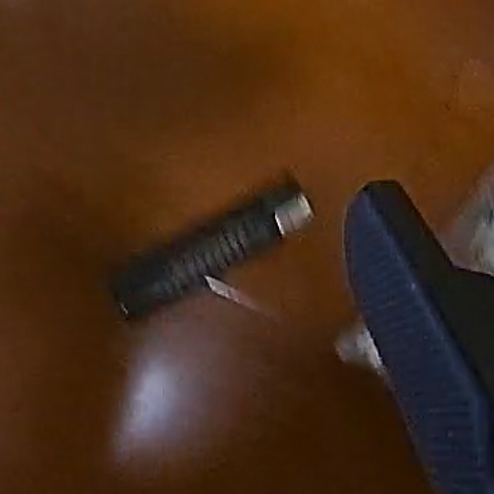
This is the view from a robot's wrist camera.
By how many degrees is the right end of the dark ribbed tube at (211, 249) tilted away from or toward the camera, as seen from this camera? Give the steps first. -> Ends: right (306, 196); left (114, 300)
Axis, left to right (right, down, forward): [0.86, -0.48, 0.14]
Result: 6° away from the camera
